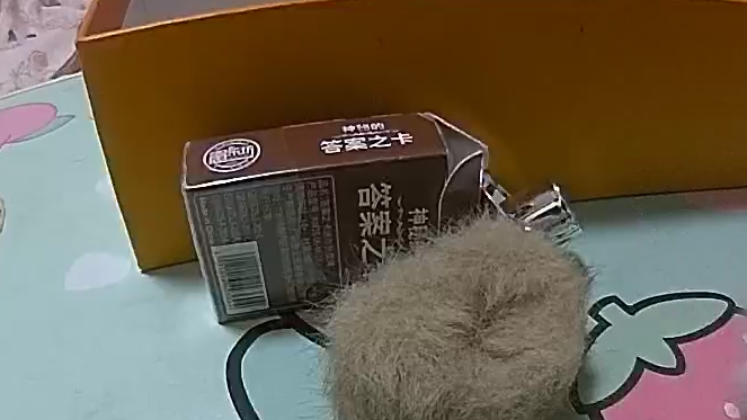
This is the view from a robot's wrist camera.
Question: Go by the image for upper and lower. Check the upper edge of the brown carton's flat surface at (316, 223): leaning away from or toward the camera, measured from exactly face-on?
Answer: toward

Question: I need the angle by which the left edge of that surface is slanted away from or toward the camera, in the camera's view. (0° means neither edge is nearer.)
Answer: 6° toward

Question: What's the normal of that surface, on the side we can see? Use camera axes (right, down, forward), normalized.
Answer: [0.14, 0.56, -0.81]

